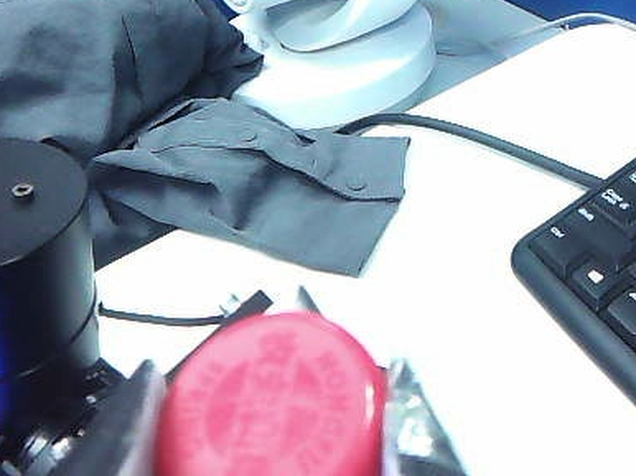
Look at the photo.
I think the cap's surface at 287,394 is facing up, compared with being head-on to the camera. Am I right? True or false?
true
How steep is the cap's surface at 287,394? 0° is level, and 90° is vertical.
9°
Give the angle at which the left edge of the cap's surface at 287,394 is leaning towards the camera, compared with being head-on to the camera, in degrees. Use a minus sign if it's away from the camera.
-4
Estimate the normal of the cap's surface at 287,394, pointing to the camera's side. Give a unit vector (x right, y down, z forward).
x=-0.03, y=-0.66, z=-0.75
